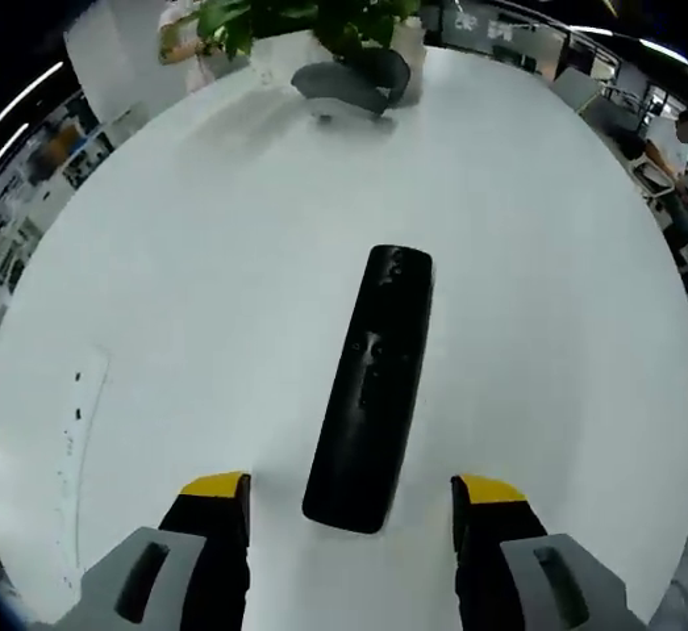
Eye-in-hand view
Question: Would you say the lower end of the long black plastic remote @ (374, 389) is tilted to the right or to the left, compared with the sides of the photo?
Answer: To the left.

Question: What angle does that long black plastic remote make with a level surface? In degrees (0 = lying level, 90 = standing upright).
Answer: 0 degrees.

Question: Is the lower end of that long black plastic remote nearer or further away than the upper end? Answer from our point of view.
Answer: Nearer.

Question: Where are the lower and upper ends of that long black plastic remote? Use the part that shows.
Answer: (340, 528) and (403, 247)

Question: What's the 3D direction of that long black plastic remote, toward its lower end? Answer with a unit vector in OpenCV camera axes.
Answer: x=-0.25, y=0.88, z=-0.41

